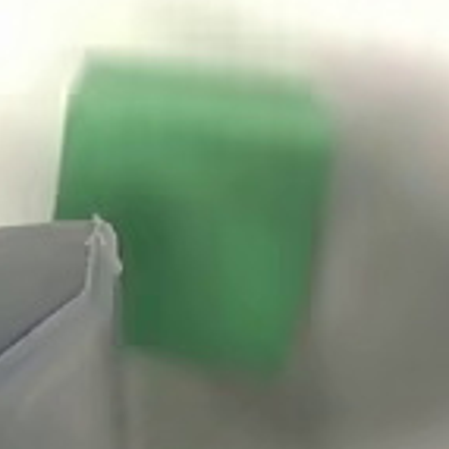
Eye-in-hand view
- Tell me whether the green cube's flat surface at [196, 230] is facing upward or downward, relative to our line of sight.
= downward
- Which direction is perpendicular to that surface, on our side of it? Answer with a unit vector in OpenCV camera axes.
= [0.01, 0.27, -0.96]
